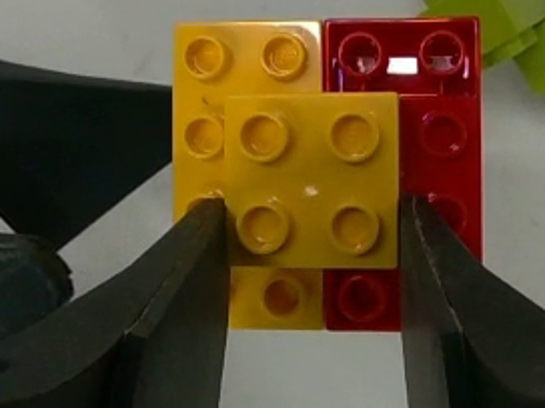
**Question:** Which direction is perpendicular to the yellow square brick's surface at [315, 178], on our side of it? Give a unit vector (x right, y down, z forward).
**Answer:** [-0.13, 0.12, -0.99]

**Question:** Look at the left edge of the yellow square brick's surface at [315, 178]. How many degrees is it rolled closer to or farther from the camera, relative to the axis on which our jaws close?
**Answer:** 2 deg farther from the camera

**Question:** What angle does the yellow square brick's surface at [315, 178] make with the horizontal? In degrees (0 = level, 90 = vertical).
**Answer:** 36 deg

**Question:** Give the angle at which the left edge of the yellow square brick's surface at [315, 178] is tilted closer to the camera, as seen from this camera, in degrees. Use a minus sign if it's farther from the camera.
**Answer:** -4

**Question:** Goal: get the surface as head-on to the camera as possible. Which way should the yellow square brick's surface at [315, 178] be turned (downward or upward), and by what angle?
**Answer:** turn it 5 deg upward

